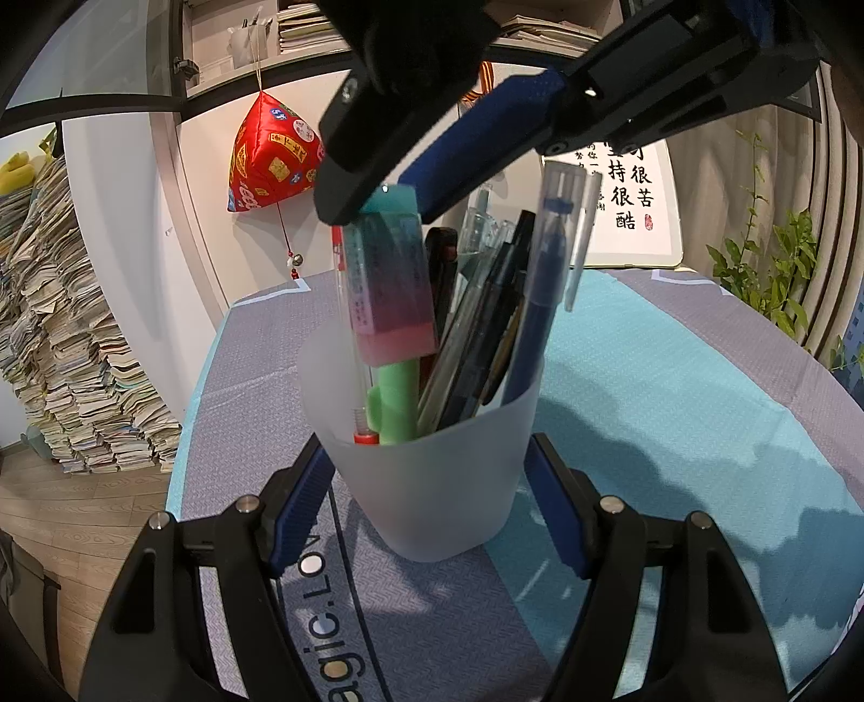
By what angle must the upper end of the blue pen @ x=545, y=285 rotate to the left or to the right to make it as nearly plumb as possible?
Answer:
turn it 8 degrees left
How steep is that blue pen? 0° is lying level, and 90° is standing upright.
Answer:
78 degrees
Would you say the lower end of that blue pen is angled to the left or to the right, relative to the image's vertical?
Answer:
left
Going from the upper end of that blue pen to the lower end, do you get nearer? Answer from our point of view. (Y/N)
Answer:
N
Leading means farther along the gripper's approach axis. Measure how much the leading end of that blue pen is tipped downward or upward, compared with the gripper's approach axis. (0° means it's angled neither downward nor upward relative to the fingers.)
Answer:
73 degrees down
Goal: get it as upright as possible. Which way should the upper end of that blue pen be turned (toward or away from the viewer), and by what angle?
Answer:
turn it 9 degrees toward the viewer
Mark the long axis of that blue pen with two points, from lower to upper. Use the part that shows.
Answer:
x=513, y=406 and x=567, y=163
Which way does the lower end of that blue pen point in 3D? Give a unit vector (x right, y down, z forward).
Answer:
(-0.08, 0.85, 0.53)
